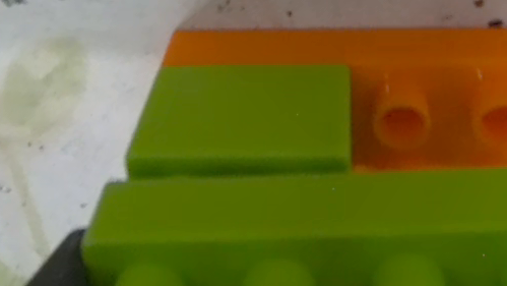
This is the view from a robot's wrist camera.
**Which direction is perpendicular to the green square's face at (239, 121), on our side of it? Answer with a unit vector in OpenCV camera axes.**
(-0.06, -0.74, -0.67)

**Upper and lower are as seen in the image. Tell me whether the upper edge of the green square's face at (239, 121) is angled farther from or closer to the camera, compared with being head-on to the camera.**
farther from the camera

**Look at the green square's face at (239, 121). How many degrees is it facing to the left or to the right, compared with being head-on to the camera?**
6 deg to the left

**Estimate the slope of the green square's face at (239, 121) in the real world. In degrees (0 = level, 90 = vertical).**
90 deg

